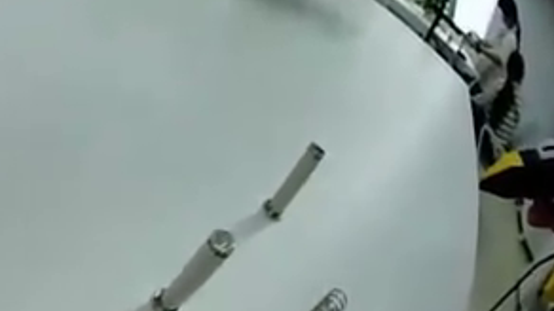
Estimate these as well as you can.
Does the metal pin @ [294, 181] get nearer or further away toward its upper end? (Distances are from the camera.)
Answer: nearer
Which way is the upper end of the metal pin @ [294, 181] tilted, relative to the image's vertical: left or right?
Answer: right
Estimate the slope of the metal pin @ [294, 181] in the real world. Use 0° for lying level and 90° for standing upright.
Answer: 89°
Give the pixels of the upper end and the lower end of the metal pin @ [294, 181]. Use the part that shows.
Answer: [319, 146] and [268, 215]
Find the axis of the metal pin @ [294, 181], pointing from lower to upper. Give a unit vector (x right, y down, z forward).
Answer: [0.50, -0.69, -0.52]
